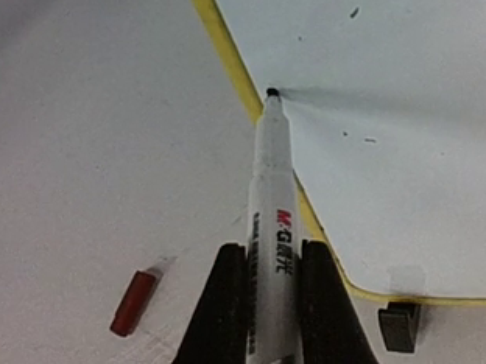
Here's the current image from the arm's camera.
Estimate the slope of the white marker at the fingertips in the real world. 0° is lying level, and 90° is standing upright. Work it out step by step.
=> Ends: lower (273, 363); upper (274, 90)
Axis, upper to lower (right, down, forward): x=-0.05, y=0.68, z=-0.73
Up: x=-0.40, y=-0.30, z=-0.87
Result: 27 deg
